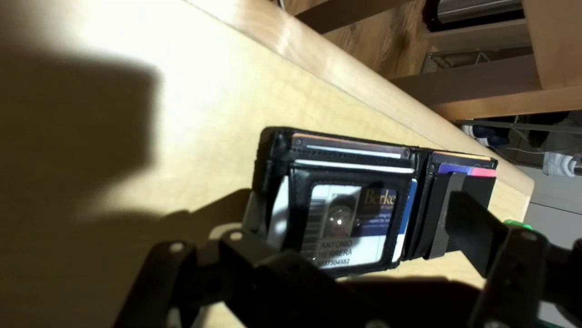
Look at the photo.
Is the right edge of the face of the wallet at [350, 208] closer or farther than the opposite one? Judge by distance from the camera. Farther
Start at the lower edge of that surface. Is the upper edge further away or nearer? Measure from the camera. Nearer
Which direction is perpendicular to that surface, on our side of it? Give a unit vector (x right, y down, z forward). [0.53, 0.19, -0.83]
